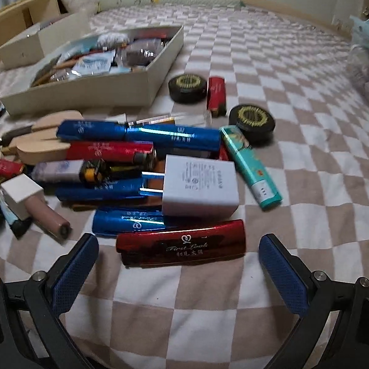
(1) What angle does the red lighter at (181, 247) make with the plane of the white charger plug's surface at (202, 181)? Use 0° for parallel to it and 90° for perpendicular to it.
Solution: 8°
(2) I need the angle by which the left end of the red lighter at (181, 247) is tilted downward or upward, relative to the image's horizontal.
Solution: Downward by 7°
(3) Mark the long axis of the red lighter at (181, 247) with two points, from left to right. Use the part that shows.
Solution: (116, 252) and (245, 236)
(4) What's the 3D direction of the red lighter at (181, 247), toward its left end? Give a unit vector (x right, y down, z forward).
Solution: x=-0.99, y=0.13, z=-0.04
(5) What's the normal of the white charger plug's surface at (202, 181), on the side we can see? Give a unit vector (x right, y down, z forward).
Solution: x=0.12, y=-0.49, z=-0.87
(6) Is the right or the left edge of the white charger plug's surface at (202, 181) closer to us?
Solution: The left edge
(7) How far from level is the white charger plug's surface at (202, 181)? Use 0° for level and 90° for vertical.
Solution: 8°
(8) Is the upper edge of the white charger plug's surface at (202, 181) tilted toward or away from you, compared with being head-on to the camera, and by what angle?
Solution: Away from me by 31°
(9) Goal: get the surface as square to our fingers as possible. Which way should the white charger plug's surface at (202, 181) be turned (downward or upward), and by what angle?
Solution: Turn it downward by 45°
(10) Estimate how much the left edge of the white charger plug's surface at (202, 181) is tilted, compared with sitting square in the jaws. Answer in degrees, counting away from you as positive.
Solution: -5
